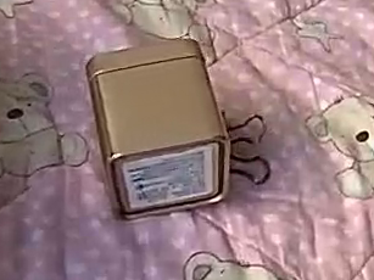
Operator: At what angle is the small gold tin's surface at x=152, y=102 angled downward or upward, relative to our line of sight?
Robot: 39° upward
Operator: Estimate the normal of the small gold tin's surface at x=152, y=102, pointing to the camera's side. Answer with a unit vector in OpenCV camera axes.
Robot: x=-0.04, y=-0.59, z=-0.80
